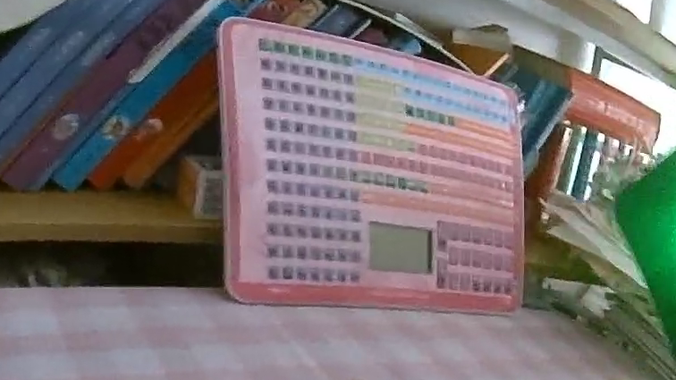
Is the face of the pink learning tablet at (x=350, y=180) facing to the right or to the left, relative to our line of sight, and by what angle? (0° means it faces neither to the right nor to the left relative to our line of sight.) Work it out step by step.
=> Normal (right, down, forward): (0.55, -0.09, -0.83)
Result: 35° to the right
